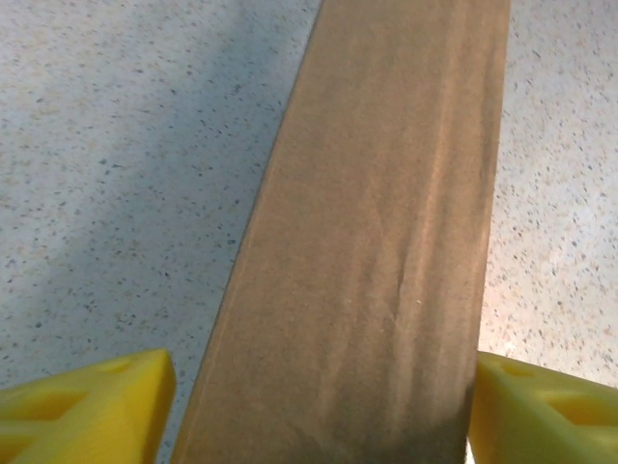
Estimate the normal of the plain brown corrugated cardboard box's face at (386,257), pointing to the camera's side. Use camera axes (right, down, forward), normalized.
[0.03, -0.36, -0.93]
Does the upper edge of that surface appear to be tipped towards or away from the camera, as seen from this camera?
away
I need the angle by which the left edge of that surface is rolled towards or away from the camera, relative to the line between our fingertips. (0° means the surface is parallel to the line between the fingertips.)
towards by 3 degrees
